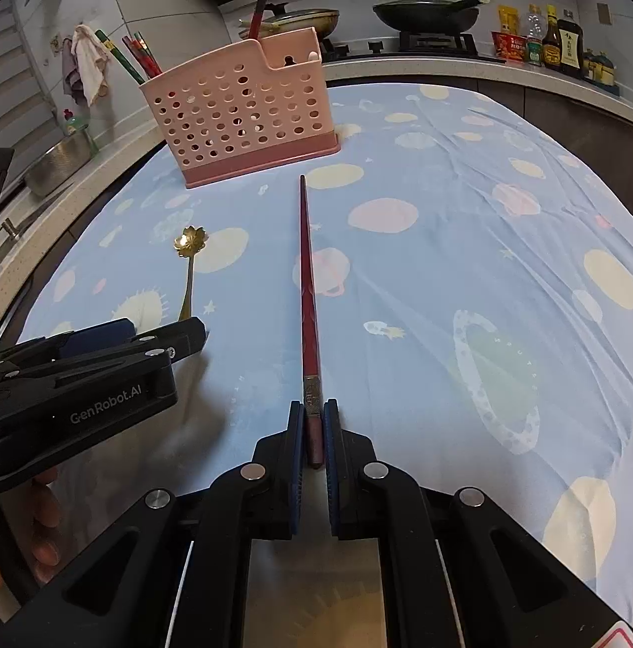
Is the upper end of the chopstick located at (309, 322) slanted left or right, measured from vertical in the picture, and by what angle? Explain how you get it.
Ends: upper (302, 175); lower (317, 469)
Result: left by 3 degrees
